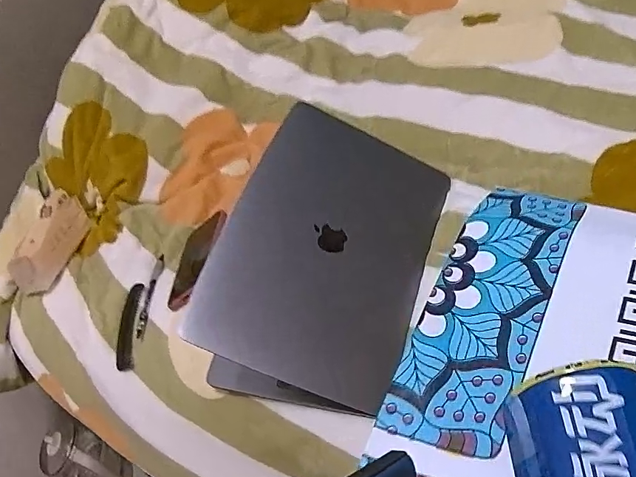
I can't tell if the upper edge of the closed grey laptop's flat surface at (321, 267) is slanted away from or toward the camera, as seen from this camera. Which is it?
Away
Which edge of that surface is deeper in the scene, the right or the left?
Right
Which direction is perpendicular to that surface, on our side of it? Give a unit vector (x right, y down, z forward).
[0.27, -0.44, -0.86]
